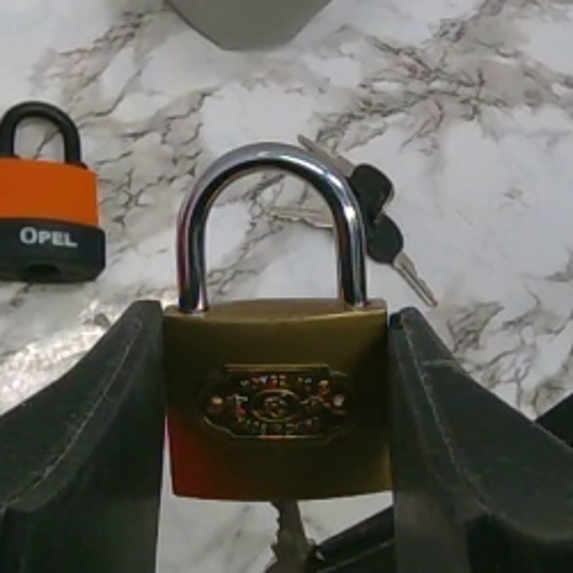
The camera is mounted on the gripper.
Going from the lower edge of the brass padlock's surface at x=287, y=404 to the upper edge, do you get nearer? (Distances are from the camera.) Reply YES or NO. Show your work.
Normal (right, down, forward): x=0.00, y=0.24, z=-0.97
Result: YES
